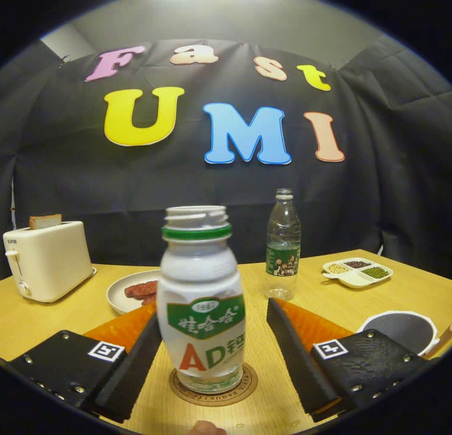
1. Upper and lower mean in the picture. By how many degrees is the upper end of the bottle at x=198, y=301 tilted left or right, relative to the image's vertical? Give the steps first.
Ends: upper x=197, y=205; lower x=205, y=394
Result: 3 degrees left
